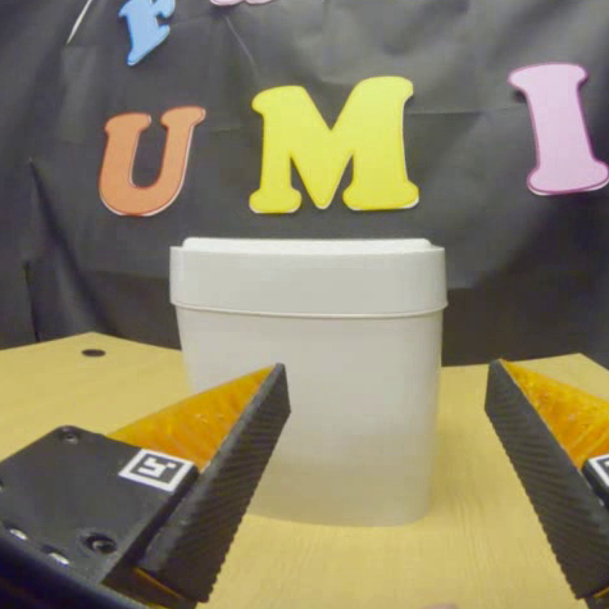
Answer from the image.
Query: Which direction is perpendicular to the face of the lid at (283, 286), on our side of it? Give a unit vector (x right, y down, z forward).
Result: [-0.22, 0.19, -0.96]
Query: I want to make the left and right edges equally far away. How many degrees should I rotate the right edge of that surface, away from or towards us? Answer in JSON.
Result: {"turn": "away", "degrees": 16}
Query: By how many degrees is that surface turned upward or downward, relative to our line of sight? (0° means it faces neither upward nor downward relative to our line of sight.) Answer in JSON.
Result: {"direction": "down", "degrees": 8}
